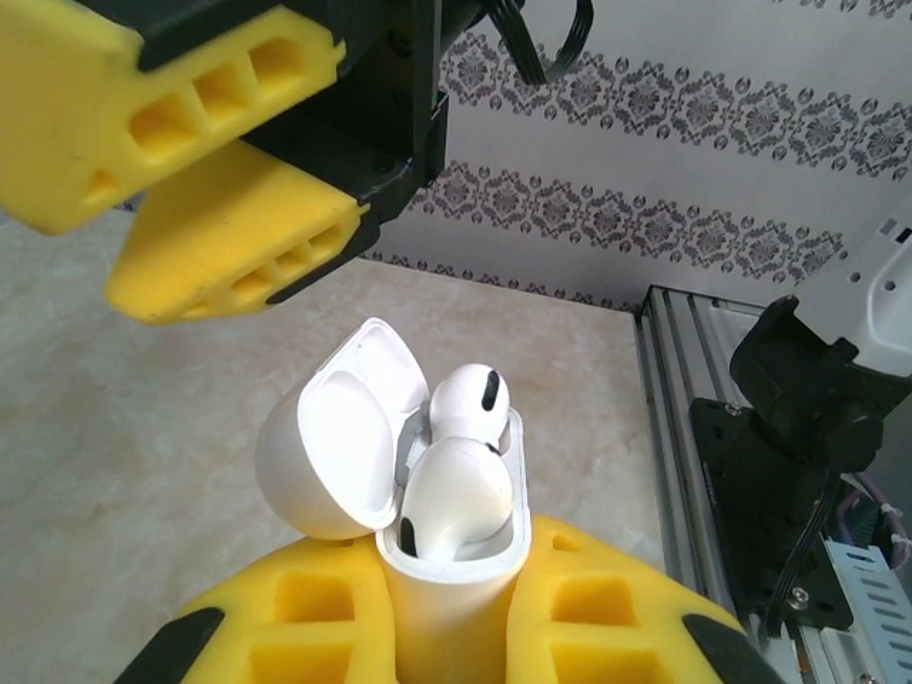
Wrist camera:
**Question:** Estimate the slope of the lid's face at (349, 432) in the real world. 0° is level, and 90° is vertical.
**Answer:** 51°

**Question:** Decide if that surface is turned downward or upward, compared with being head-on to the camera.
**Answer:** up

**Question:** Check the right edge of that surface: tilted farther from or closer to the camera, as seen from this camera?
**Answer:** farther

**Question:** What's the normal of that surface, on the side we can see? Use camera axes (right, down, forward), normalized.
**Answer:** x=0.84, y=-0.52, z=-0.19

